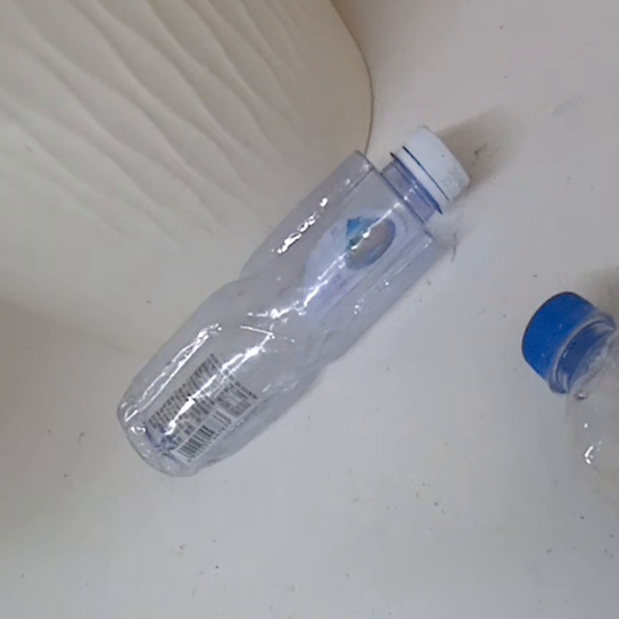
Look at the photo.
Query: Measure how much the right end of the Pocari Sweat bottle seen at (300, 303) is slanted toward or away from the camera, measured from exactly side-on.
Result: Toward the camera by 6°.
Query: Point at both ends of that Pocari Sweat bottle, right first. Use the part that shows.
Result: (453, 154) and (141, 457)
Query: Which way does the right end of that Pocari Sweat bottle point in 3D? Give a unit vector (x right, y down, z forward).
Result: x=0.73, y=-0.67, z=-0.10
